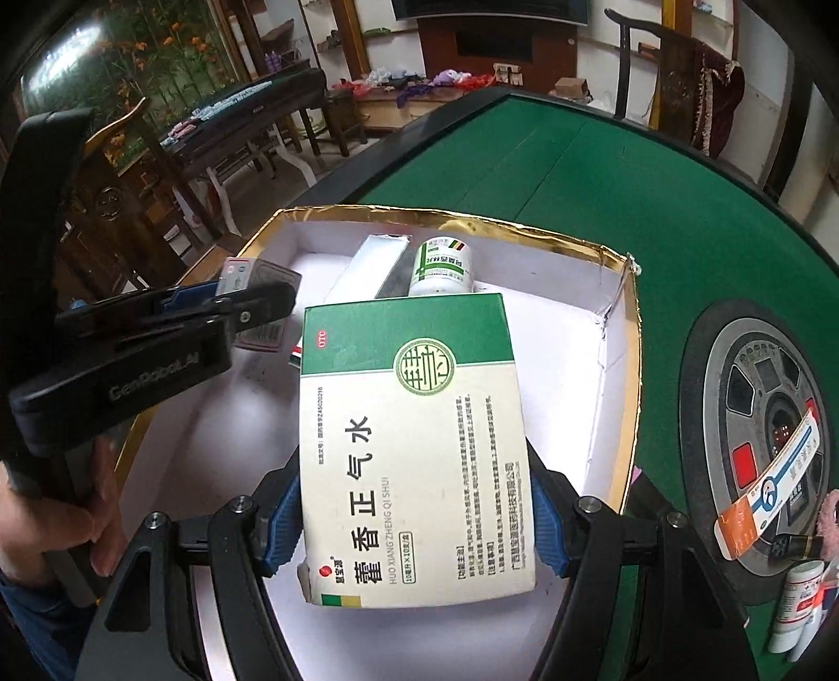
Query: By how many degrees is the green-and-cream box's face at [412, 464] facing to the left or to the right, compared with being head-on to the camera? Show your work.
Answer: Normal (right, down, forward): x=0.01, y=-0.40, z=-0.92
Result: 1° left
